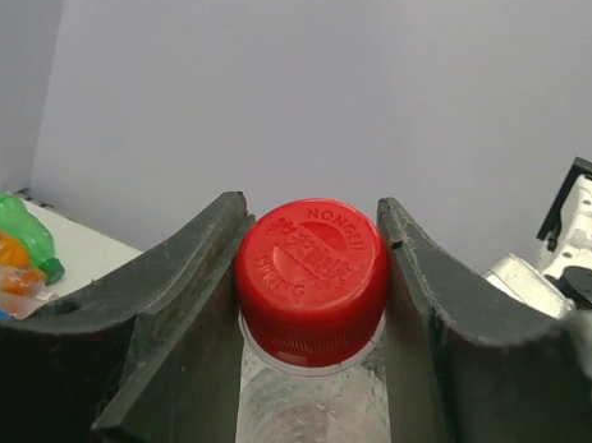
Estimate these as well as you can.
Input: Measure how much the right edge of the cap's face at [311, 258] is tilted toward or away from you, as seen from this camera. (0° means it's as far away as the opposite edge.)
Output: Toward me by 4 degrees
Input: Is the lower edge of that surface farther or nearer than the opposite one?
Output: Nearer
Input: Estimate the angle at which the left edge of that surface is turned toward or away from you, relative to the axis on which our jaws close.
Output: Away from me by 1 degree
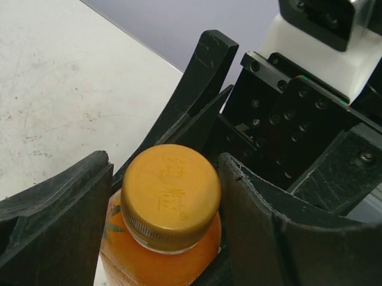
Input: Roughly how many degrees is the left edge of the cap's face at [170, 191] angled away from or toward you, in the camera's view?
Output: Toward me by 8 degrees
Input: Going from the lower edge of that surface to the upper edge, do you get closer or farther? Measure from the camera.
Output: Farther
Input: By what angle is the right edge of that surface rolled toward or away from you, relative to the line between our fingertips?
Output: Away from me by 8 degrees
